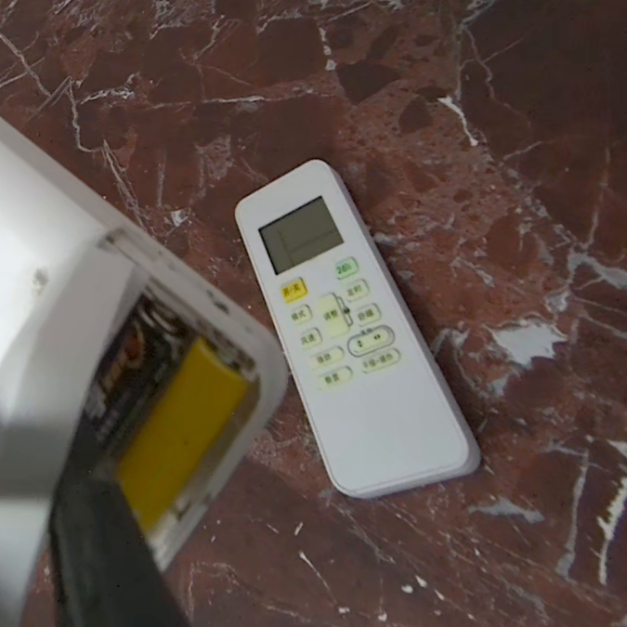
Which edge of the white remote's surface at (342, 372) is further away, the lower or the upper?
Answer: The upper edge
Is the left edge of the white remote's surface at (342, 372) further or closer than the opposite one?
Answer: Further
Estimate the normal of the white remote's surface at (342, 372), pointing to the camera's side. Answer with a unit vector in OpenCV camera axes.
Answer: [-0.45, -0.20, -0.87]
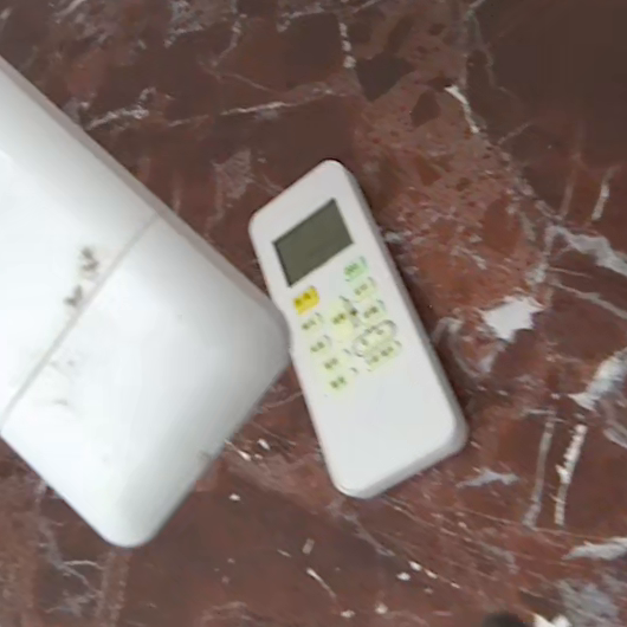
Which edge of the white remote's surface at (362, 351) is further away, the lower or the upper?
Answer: The upper edge
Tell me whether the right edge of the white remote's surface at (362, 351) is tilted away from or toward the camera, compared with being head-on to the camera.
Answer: Toward the camera
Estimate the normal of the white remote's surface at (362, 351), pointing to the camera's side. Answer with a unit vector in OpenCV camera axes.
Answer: [-0.54, -0.26, -0.80]
